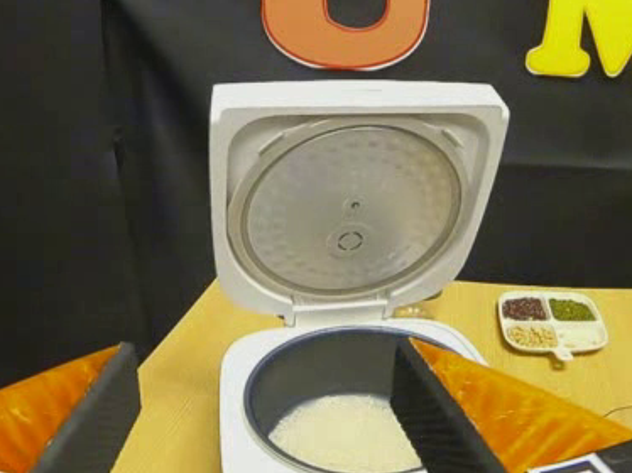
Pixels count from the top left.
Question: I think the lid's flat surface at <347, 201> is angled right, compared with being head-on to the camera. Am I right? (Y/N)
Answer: Y

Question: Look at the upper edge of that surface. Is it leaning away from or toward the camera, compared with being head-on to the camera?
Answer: Toward

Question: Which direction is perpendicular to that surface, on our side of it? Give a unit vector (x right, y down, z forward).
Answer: x=0.14, y=0.65, z=-0.75

